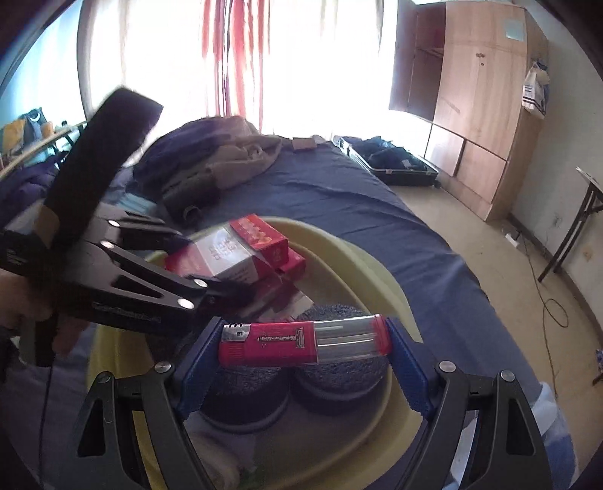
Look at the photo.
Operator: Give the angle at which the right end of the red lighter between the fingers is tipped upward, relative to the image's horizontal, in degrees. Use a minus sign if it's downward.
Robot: 4
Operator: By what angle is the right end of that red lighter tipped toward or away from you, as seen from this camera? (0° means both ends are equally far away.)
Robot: Away by 1 deg
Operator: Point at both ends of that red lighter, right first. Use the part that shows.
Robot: x=390, y=334 and x=217, y=346
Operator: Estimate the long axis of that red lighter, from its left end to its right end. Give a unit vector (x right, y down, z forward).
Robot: (1.00, -0.06, 0.04)
